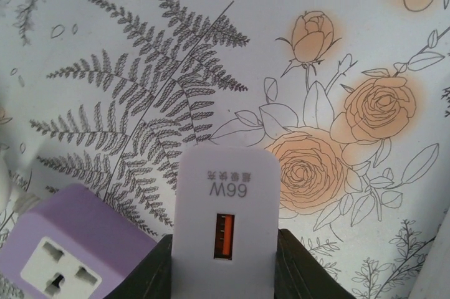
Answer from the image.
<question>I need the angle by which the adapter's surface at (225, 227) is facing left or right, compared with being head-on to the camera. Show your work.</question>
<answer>Normal (right, down, forward): [0.00, -0.08, -1.00]
Result: 0°</answer>
